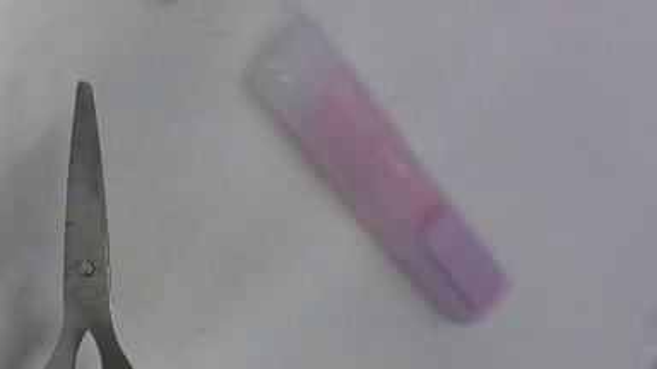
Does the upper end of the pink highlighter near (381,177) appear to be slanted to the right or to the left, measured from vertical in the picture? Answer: Left
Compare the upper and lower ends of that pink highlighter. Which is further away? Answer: Lower
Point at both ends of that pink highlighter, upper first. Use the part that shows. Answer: (274,38) and (485,315)
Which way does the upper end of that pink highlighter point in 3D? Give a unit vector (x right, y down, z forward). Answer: [-0.60, -0.72, -0.35]
